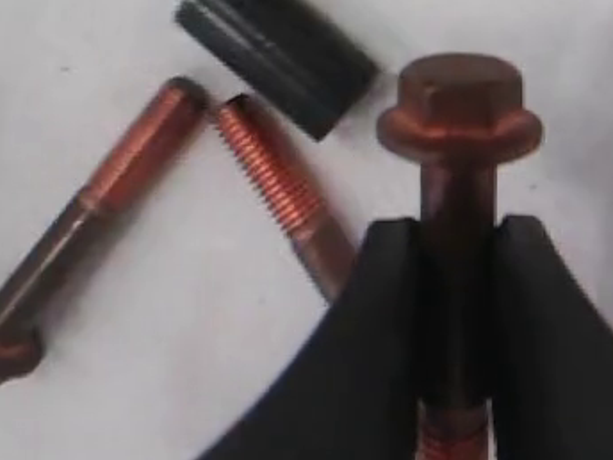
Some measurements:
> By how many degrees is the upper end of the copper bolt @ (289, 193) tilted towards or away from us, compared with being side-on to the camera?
towards by 5 degrees
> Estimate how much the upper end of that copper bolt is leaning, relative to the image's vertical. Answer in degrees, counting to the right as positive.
-32
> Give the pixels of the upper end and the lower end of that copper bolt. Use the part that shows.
(231, 100) and (348, 289)
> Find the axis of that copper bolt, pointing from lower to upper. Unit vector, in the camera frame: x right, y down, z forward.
x=-0.54, y=-0.83, z=-0.12
